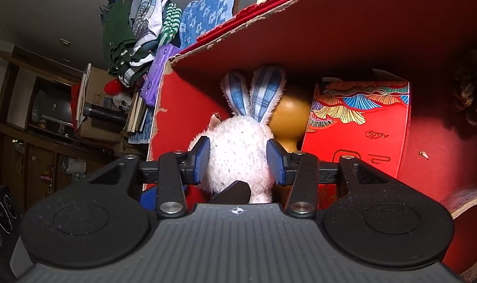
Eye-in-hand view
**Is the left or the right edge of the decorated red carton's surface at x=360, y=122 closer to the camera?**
right

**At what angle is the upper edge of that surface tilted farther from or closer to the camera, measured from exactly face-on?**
13° farther

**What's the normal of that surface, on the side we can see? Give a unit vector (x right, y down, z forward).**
(-0.73, -0.18, -0.66)

